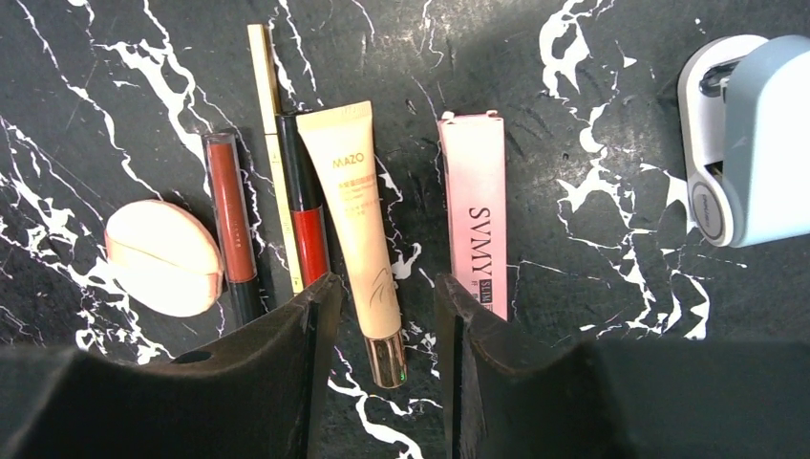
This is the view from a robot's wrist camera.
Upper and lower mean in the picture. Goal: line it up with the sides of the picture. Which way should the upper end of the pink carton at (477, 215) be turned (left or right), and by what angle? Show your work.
Ends: upper (470, 109); lower (484, 319)
Result: Turn it 4 degrees right.
